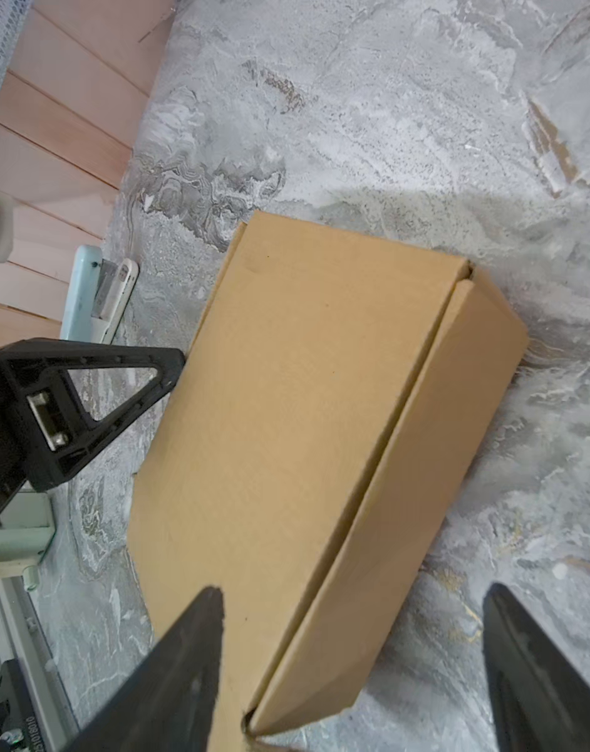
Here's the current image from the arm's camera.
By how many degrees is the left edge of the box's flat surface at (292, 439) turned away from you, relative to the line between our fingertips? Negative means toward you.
43
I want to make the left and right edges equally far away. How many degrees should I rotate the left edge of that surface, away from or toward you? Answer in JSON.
{"turn": "toward", "degrees": 52}
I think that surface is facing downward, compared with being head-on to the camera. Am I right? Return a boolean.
false
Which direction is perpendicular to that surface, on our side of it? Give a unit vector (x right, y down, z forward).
[-0.77, -0.27, -0.58]
